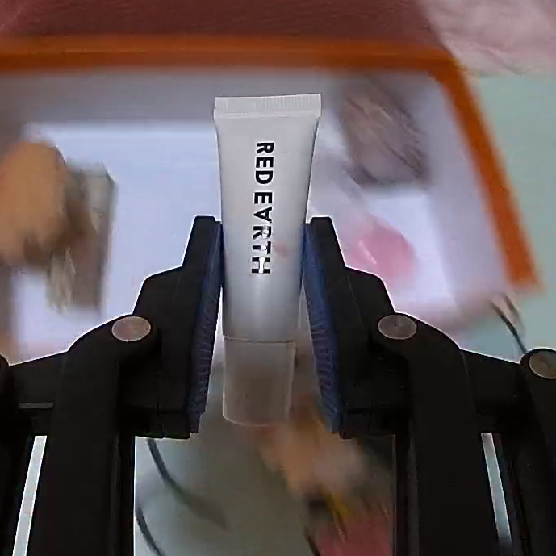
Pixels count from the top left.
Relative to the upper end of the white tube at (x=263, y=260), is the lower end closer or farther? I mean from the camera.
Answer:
Farther.
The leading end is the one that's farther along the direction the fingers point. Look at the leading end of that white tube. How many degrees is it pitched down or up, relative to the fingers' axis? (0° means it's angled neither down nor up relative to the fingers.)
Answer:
70° up.
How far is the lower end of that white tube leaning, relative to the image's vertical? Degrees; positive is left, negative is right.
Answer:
1
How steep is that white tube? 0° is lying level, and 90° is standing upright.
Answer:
30°.
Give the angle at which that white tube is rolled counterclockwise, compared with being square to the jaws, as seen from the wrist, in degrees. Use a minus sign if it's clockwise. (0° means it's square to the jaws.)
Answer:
-1
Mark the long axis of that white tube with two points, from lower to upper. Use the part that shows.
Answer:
(x=258, y=424) and (x=267, y=93)
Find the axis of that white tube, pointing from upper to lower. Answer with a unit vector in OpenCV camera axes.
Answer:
(-0.03, 0.97, 0.26)
